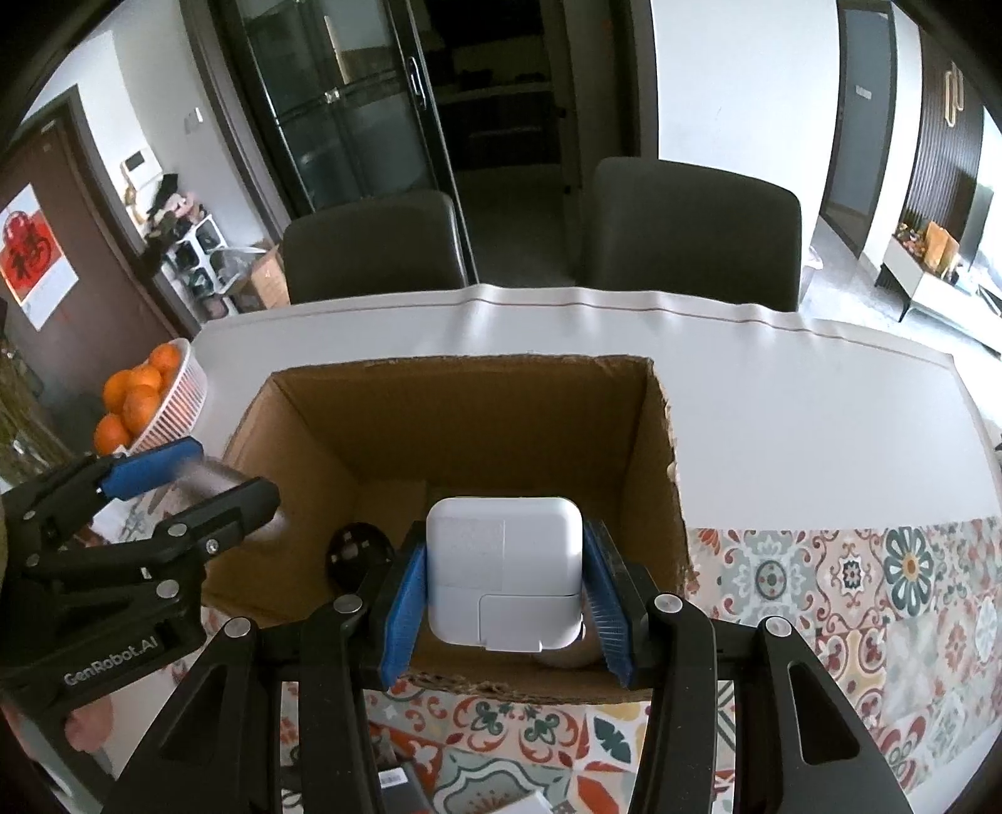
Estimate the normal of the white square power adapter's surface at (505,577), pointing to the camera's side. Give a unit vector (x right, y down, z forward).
(-0.11, -0.36, -0.93)
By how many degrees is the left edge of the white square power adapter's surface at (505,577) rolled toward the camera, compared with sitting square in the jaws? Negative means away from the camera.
-6
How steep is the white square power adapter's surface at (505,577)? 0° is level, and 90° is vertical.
17 degrees
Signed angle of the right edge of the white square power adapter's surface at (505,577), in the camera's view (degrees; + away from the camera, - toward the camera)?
-5
